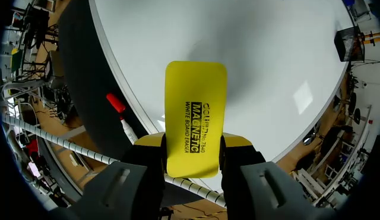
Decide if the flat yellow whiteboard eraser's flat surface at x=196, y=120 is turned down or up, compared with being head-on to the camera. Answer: down
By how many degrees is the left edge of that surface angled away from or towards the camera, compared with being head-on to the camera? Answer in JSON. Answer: {"direction": "towards", "degrees": 3}
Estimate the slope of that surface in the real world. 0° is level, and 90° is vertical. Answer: 8 degrees
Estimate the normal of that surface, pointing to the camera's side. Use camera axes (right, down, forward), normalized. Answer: [0.01, 0.16, -0.99]
